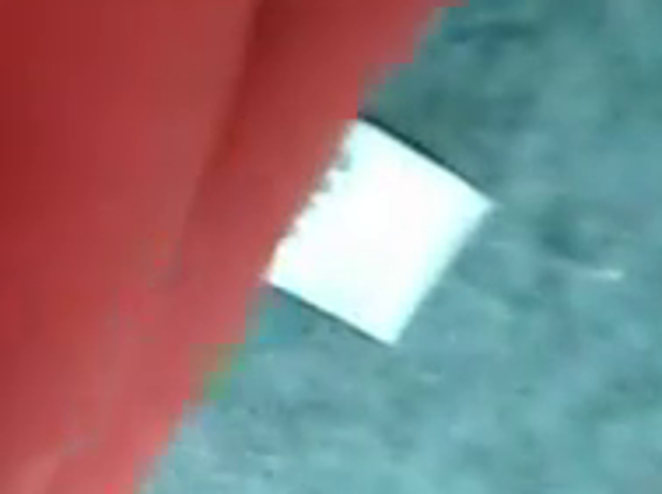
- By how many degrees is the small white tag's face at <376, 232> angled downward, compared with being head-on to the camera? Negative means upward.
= 16
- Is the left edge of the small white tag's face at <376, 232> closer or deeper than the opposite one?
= closer
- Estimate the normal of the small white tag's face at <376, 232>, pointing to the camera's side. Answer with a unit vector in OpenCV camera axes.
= (0.22, 0.27, -0.94)
